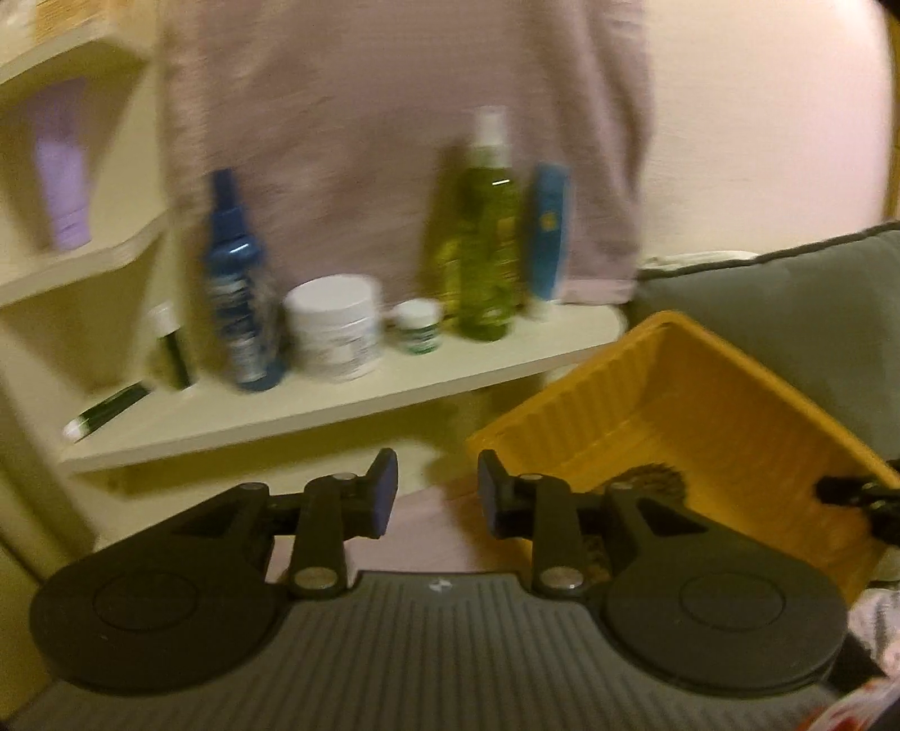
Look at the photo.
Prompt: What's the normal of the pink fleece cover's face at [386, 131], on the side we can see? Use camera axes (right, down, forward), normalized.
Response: (0.39, 0.50, -0.78)

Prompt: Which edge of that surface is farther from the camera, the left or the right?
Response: Right.

